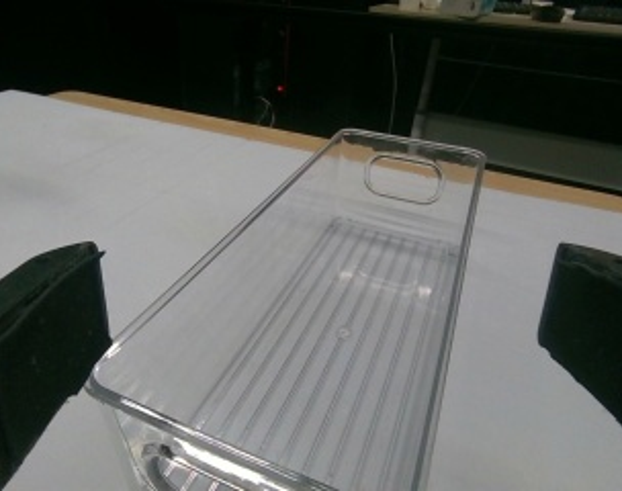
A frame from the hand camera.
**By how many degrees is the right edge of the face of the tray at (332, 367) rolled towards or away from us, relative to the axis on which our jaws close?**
2° away

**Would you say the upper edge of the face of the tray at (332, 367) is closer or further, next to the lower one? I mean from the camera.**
further

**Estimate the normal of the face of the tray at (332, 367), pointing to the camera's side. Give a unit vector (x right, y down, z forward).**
x=0.07, y=-0.83, z=-0.56

